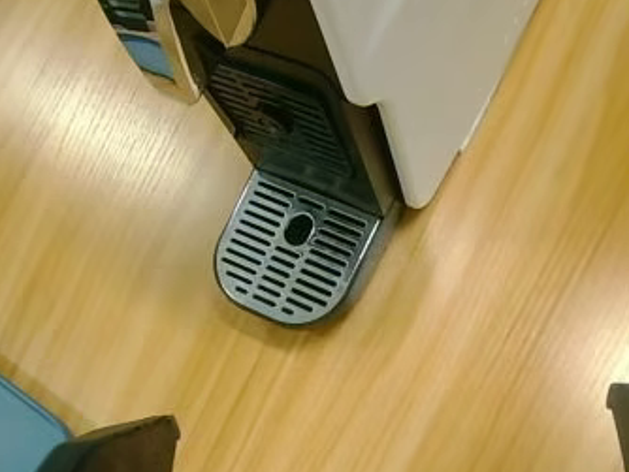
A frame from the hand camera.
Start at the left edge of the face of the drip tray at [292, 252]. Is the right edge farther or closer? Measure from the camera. closer
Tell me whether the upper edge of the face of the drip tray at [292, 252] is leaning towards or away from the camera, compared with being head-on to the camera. away from the camera
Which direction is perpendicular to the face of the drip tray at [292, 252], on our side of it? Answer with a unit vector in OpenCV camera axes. (-0.29, -0.45, -0.85)
